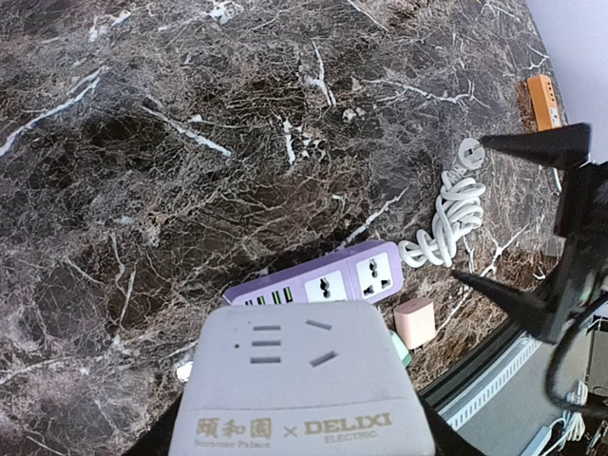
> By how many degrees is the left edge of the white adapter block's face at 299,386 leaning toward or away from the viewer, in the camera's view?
away from the viewer by 1 deg
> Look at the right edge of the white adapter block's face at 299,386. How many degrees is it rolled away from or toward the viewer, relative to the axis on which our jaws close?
0 deg
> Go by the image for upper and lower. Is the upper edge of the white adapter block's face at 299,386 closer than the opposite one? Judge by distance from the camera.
nope
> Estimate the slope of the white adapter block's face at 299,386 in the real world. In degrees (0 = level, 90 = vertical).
68 deg
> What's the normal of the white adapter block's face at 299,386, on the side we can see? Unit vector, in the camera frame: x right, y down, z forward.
x=-0.01, y=-0.91, z=-0.42
